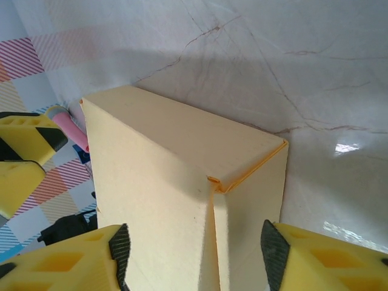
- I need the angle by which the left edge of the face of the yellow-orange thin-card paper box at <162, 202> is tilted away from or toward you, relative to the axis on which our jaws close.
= away by 49°
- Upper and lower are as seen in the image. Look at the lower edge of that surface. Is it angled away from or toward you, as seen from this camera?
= away
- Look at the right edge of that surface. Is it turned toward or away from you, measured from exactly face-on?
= toward
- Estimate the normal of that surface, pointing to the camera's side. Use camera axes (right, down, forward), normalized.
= (-0.75, 0.27, -0.60)
